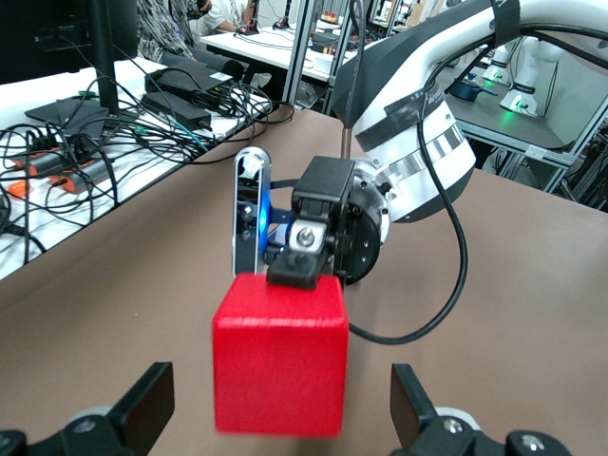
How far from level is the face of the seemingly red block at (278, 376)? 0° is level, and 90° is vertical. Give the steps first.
Normal (right, down, forward): [-0.04, 0.23, -0.97]
Up: [0.21, -0.80, -0.55]
Result: 70°
